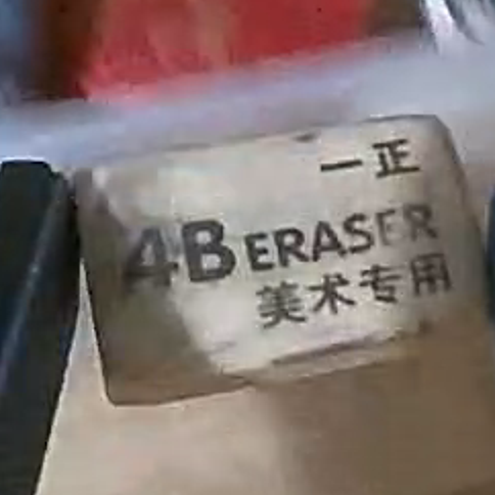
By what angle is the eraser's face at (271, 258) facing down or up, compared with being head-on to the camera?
18° up
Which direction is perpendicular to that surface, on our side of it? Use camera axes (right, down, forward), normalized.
x=0.10, y=-0.31, z=-0.95
